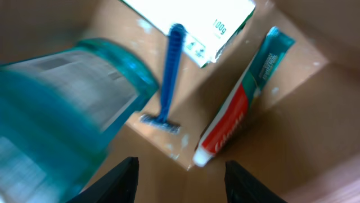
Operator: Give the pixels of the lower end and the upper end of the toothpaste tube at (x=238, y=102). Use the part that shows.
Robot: (x=196, y=164) and (x=285, y=31)
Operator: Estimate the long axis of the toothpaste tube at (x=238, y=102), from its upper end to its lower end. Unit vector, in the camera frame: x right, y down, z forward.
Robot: x=-0.42, y=0.82, z=0.39
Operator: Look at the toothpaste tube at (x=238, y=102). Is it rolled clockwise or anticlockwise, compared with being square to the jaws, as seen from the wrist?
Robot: clockwise
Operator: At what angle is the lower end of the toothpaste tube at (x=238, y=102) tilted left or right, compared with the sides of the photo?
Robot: left by 34°
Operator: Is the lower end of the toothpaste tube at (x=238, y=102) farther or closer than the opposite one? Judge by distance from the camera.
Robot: farther
